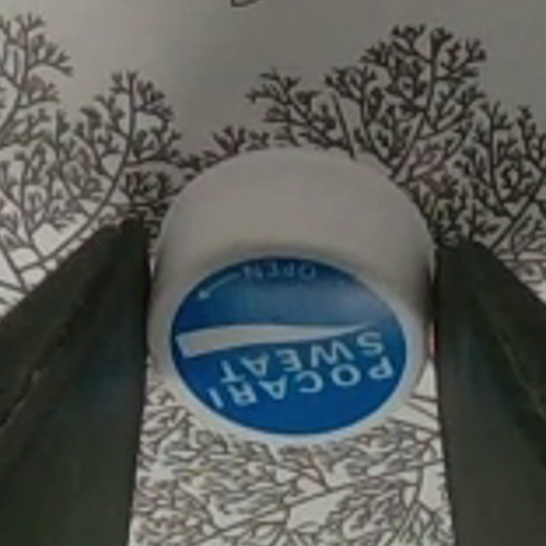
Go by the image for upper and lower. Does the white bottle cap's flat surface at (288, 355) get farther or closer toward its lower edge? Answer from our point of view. Farther.
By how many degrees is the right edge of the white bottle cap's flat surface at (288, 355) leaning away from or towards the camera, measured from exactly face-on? 2° towards the camera.
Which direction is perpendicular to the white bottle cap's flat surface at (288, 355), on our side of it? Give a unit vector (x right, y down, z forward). x=-0.04, y=0.61, z=-0.79
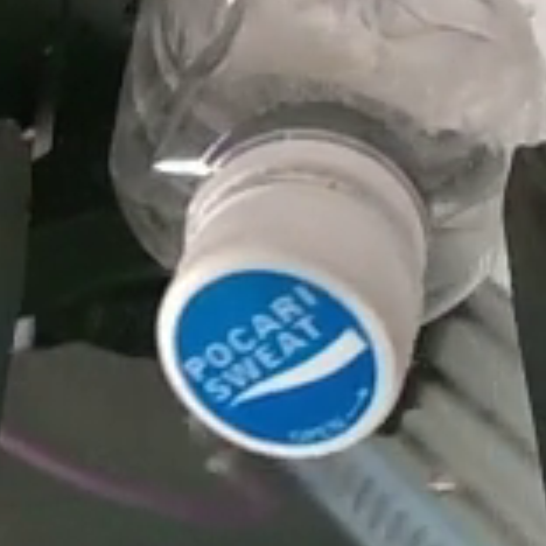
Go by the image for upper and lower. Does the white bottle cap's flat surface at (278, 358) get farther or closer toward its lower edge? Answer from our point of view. Farther.
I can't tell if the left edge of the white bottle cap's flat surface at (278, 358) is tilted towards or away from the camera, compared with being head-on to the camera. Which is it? Away from the camera.
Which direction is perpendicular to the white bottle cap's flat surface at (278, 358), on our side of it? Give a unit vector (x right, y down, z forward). x=-0.23, y=0.52, z=-0.82
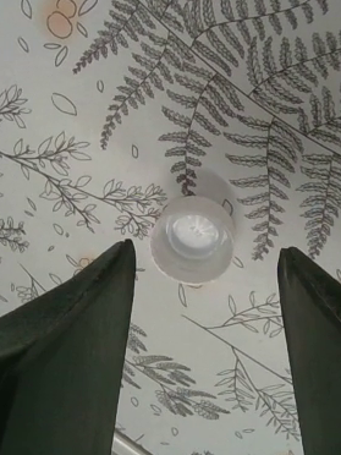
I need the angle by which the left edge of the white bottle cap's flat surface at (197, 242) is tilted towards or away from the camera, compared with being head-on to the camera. 1° away from the camera.
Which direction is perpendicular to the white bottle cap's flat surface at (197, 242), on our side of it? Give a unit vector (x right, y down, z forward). x=-0.07, y=0.38, z=-0.92
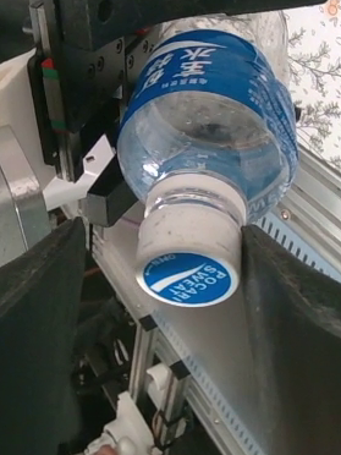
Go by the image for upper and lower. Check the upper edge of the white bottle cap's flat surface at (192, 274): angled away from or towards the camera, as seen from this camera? Towards the camera.
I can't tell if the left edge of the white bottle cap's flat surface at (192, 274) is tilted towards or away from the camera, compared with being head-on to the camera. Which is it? Away from the camera.
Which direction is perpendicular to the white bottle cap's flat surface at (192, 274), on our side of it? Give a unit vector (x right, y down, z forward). x=-0.16, y=0.69, z=-0.71
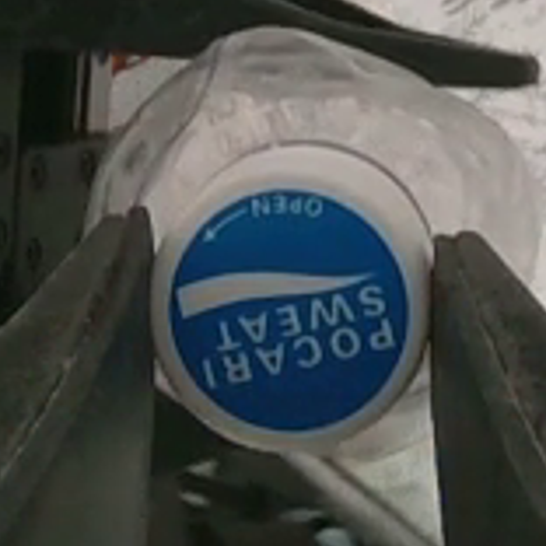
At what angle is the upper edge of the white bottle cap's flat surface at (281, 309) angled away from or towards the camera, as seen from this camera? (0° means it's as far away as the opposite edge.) 12° towards the camera.
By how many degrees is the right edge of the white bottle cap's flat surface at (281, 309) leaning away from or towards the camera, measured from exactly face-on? 4° towards the camera.
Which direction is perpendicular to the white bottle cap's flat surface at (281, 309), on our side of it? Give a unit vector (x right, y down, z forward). x=-0.07, y=0.17, z=-0.98
